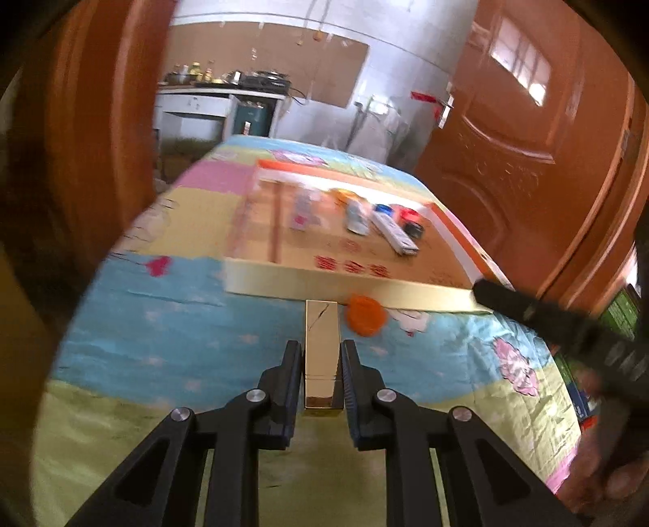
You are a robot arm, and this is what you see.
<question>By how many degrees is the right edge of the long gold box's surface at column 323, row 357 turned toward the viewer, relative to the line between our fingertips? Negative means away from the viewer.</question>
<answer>-4</answer>
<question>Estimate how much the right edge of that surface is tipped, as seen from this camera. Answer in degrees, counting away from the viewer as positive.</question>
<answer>6</answer>
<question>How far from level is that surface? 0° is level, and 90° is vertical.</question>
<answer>11°</answer>
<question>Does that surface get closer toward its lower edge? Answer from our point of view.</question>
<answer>Yes</answer>
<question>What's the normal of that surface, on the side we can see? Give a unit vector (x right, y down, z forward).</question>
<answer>(0.09, -0.75, -0.66)</answer>
